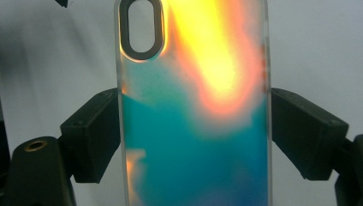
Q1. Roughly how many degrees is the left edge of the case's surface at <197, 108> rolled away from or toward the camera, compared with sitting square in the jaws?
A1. 0°

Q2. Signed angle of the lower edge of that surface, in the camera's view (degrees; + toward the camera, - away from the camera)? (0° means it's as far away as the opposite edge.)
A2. -2

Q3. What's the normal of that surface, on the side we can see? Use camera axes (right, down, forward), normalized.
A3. (0.01, 0.01, -1.00)

